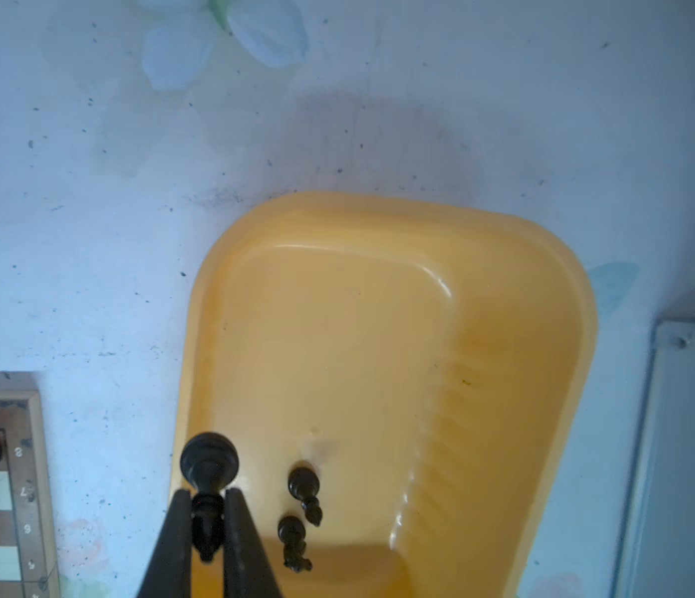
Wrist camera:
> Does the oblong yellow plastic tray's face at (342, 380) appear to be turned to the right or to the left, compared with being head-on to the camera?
Right.
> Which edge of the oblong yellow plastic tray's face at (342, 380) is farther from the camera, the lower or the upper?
Lower.
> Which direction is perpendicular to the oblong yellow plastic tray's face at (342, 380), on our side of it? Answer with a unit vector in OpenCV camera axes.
x=0.34, y=0.15, z=-0.93
